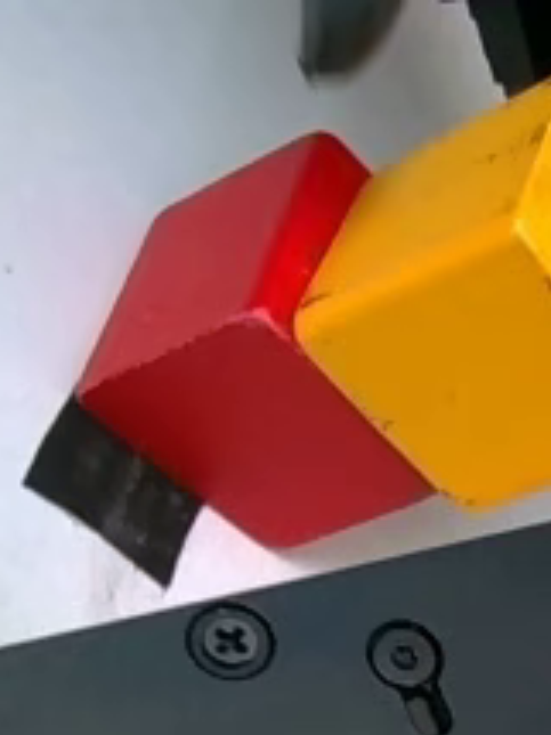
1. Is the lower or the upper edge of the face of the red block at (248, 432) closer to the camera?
the upper edge
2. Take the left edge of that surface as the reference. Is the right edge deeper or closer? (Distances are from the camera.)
closer
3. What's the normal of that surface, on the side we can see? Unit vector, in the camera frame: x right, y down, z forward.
x=-0.31, y=0.69, z=-0.65
